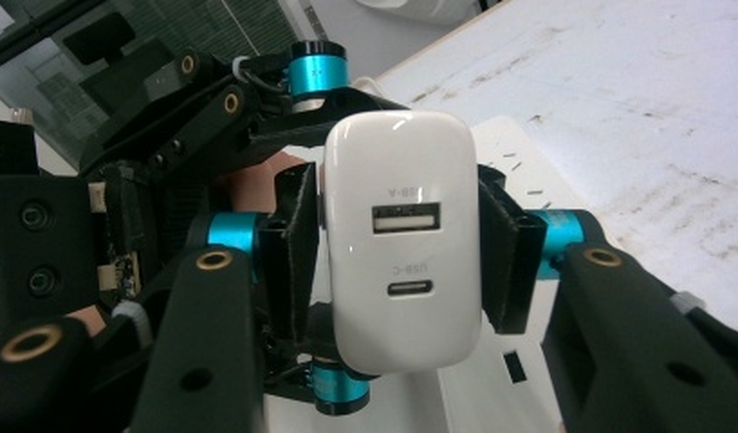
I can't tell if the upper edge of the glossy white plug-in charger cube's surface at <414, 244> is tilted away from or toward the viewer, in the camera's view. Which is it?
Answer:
toward
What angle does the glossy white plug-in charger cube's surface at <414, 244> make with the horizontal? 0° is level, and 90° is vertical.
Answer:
66°
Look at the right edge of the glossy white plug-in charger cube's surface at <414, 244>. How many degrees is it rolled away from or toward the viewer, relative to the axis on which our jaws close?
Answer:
6° away
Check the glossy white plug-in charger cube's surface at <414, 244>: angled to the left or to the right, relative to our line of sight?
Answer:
right
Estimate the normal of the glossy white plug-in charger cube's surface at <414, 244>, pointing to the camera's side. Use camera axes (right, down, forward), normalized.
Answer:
x=0.15, y=0.08, z=-0.99
